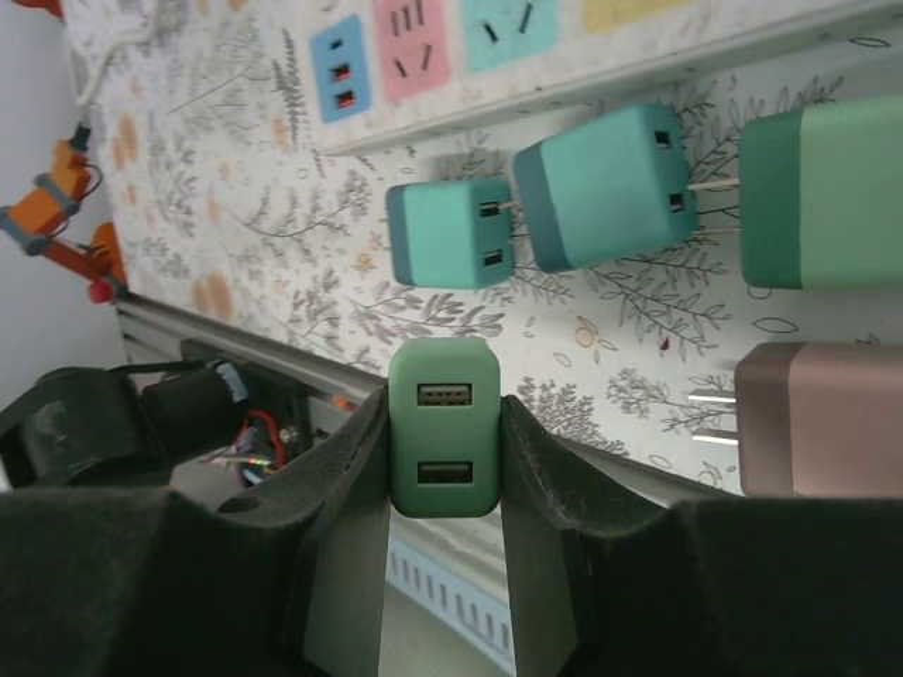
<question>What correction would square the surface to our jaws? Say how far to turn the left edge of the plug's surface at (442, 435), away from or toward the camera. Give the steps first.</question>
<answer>Normal (right, down, forward): (0.02, 0.04, -1.00)
Line between the fingertips: (1.00, 0.00, -0.01)
Result: turn it away from the camera by 2°</answer>
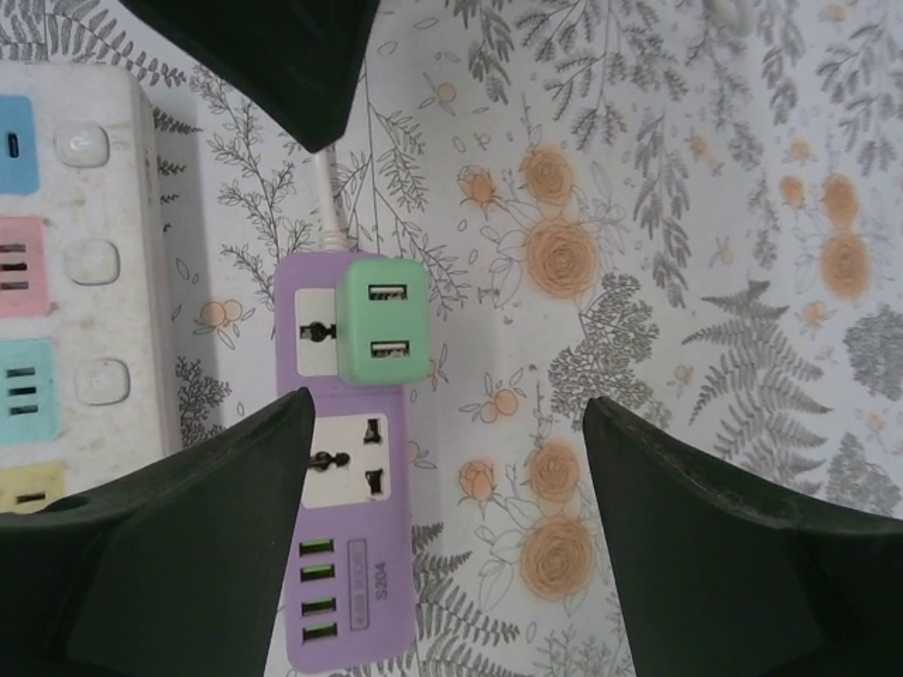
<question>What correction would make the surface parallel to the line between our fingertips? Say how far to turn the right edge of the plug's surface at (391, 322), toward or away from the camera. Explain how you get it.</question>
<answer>Normal (right, down, forward): (0.27, -0.06, -0.96)
Line between the fingertips: (1.00, 0.00, -0.01)
Result: turn it toward the camera by 16°</answer>
